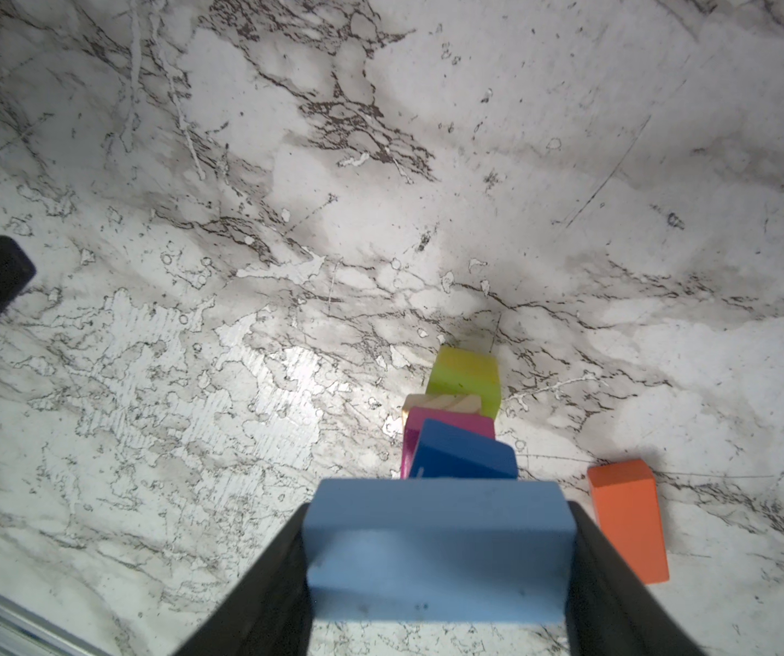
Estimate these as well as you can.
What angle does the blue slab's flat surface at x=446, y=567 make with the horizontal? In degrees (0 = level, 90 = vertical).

8 deg.

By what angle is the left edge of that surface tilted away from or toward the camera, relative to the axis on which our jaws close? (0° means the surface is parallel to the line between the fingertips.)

0 deg.

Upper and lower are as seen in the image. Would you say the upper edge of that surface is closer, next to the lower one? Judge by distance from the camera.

Yes.

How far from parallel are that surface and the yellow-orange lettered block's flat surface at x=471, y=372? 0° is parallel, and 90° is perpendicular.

85 deg.

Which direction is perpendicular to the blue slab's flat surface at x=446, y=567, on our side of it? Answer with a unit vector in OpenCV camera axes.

x=-0.11, y=0.36, z=-0.93

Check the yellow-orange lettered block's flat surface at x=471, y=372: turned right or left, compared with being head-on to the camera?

Right.

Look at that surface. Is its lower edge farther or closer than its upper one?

Closer.

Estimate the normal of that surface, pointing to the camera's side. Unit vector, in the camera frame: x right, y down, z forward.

x=0.19, y=-0.94, z=-0.29

